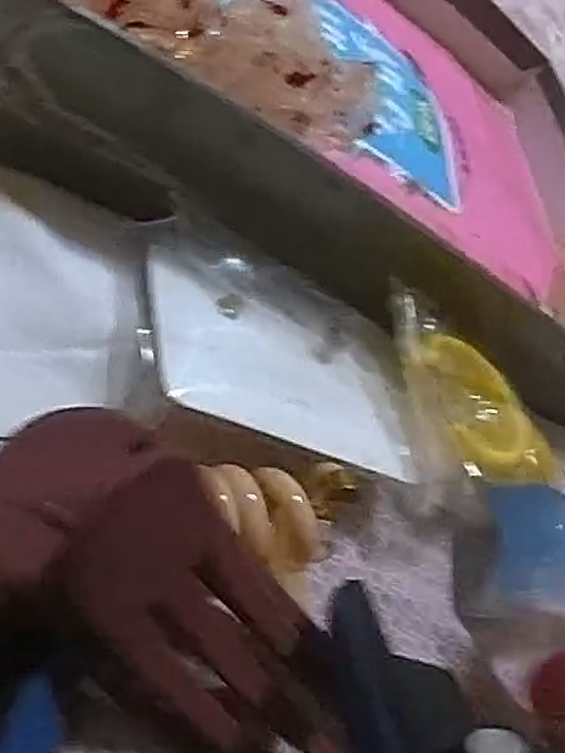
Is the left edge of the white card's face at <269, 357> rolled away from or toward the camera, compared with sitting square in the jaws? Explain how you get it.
Normal (right, down, forward): (0.63, -0.43, -0.65)
Line between the fingertips: (0.99, 0.01, 0.12)
Result: Toward
